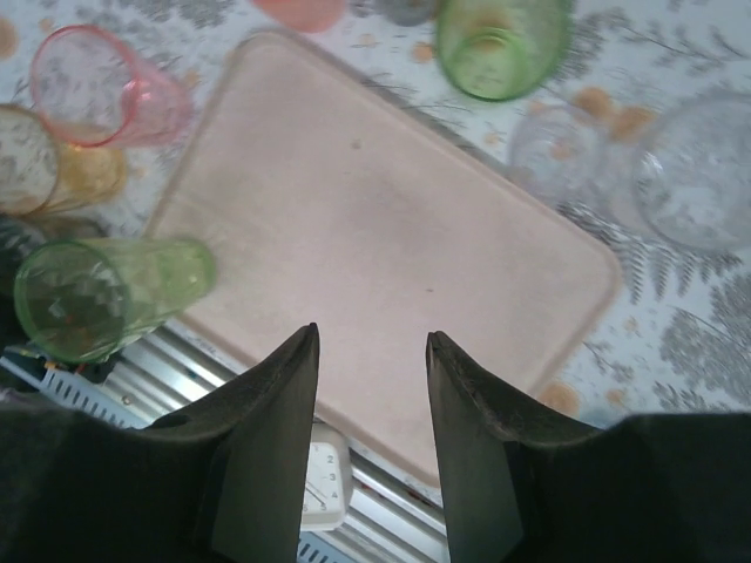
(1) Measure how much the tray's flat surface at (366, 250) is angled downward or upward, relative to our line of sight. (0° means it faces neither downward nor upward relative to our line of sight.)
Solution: 6° down
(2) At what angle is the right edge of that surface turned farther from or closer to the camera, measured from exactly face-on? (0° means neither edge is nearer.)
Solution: 9° closer
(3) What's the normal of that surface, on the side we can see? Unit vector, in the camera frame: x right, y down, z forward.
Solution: (-0.14, 0.17, -0.98)
